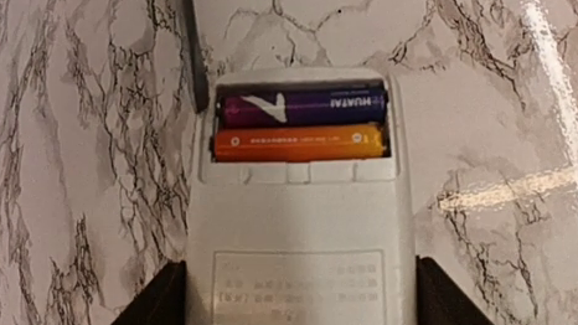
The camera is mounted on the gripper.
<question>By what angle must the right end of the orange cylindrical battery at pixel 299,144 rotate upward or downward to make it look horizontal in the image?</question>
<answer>Turn it 2° down</answer>
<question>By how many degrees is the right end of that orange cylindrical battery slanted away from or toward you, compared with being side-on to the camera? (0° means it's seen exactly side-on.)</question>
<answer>6° toward</answer>
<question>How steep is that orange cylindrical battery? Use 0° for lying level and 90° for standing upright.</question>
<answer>14°</answer>
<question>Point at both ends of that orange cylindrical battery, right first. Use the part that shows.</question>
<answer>383,141 and 214,146</answer>
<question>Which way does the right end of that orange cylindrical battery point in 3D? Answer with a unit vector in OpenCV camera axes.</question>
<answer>x=0.99, y=-0.02, z=-0.12</answer>
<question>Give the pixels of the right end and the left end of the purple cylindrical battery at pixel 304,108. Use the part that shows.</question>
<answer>386,104 and 221,112</answer>
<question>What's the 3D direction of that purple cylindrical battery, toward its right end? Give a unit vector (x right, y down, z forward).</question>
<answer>x=0.99, y=-0.04, z=-0.10</answer>
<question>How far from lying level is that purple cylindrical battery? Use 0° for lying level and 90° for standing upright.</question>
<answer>16°</answer>
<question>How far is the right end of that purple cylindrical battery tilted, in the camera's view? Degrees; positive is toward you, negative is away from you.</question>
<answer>3</answer>
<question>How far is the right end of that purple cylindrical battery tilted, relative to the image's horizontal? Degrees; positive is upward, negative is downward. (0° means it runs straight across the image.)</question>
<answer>3</answer>
